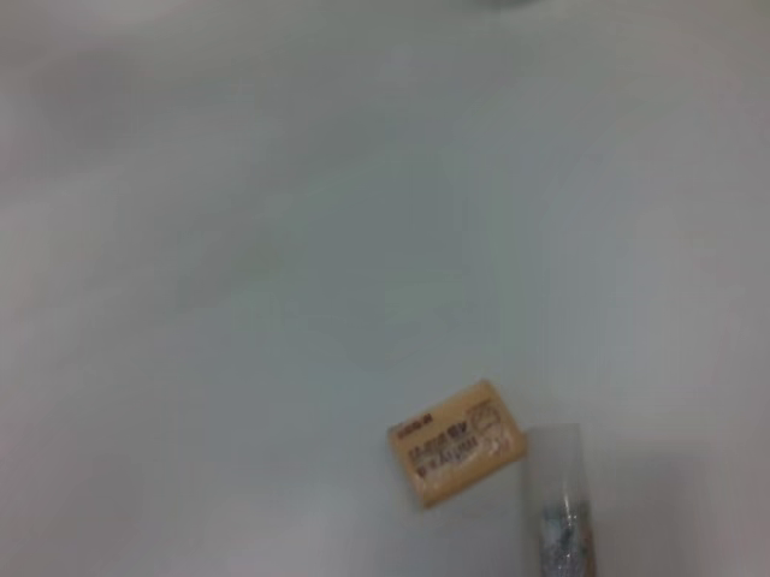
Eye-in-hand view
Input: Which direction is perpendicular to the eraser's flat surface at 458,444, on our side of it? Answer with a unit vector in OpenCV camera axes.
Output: x=-0.04, y=-0.16, z=-0.99
